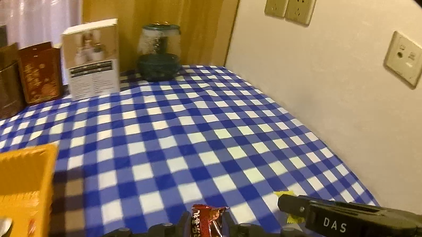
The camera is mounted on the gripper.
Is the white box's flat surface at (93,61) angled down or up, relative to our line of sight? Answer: Down.
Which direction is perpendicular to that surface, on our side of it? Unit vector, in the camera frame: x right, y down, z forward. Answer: [0.37, 0.54, -0.76]
